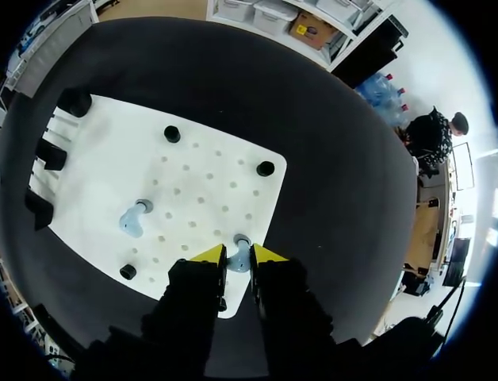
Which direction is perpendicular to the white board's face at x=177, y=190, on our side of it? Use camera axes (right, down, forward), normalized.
x=0.25, y=-0.08, z=-0.96
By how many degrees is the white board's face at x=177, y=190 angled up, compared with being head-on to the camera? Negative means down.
5
